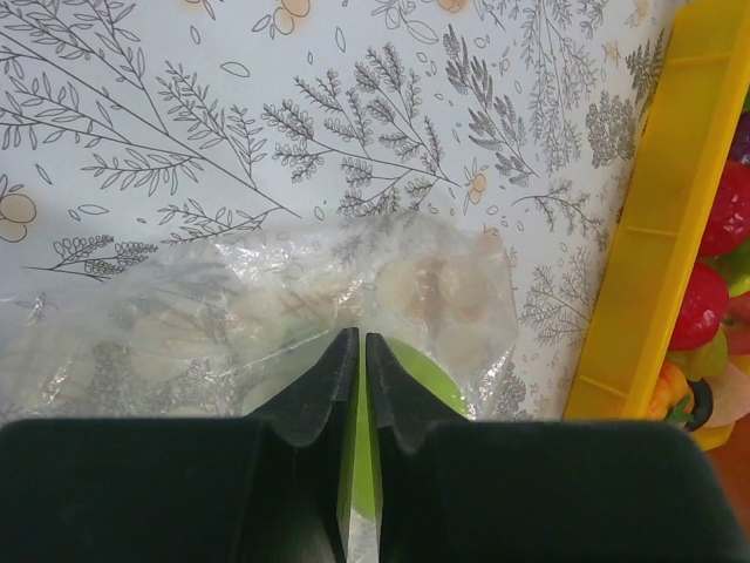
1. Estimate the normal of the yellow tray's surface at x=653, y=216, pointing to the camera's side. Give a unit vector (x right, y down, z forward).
x=-0.90, y=-0.14, z=-0.40
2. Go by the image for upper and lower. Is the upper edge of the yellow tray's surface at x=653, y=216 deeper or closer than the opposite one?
Deeper
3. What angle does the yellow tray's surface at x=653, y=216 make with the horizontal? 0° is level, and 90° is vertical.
77 deg
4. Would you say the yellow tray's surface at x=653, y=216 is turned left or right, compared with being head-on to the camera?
Left
